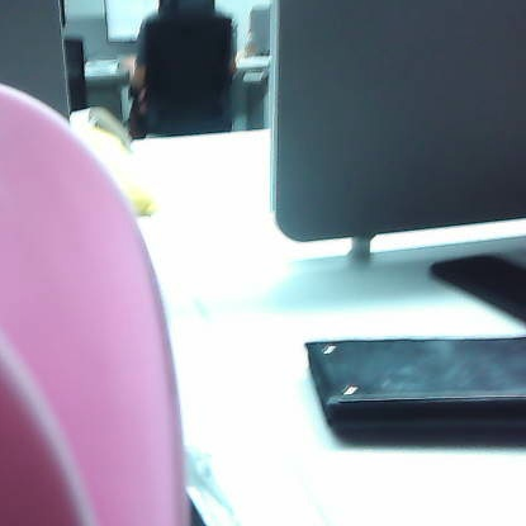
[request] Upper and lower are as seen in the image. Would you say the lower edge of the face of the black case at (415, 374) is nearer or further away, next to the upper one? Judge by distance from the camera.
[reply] Nearer.
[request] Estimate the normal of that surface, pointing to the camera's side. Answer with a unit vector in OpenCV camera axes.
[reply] x=0.01, y=-0.92, z=-0.39
